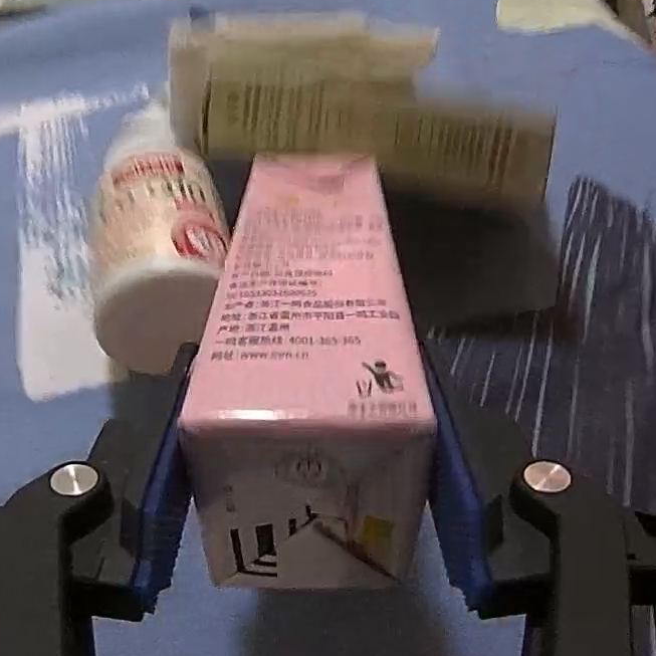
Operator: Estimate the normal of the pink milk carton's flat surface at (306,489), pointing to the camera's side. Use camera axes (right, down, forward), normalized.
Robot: x=0.01, y=0.41, z=-0.91
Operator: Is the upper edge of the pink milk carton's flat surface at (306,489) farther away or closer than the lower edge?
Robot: Closer
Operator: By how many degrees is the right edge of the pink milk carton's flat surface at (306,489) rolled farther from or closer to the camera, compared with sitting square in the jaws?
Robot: 2° closer to the camera
